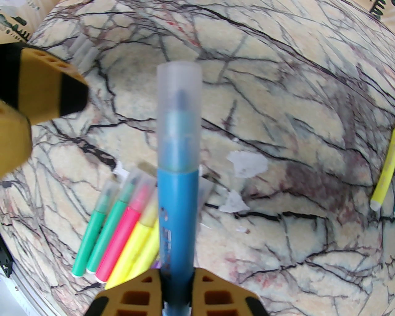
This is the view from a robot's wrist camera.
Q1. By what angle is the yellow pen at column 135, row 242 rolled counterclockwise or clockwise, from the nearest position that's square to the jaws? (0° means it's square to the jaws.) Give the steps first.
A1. Ends: upper column 161, row 192; lower column 110, row 291
Axis, lower to upper (right, down, forward): (0.45, -0.89, 0.08)
Fingers: (-0.08, -0.45, 0.89)
Result: 31 degrees CW.

